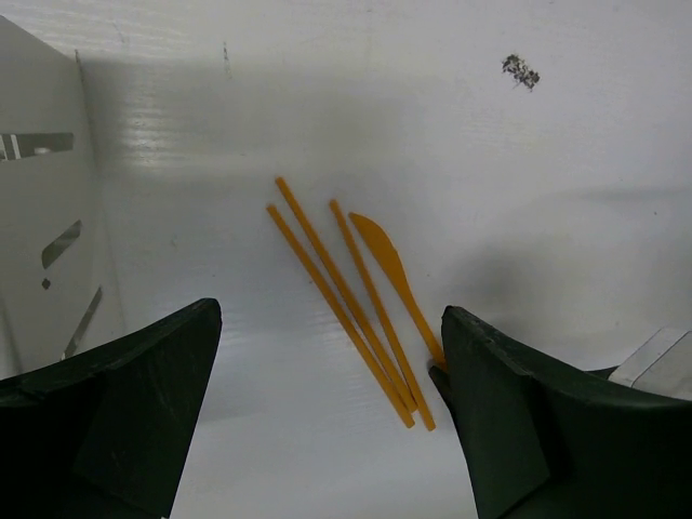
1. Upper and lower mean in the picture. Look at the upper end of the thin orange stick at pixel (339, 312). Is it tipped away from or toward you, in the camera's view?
toward me
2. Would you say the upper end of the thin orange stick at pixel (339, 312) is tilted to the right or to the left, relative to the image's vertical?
to the left
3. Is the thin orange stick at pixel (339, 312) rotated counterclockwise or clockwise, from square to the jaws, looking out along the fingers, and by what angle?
counterclockwise by 30 deg
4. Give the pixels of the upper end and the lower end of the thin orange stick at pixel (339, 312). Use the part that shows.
(270, 205) and (412, 425)
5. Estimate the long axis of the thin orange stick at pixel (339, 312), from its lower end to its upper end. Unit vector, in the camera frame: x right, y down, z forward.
(-0.47, -0.78, -0.41)
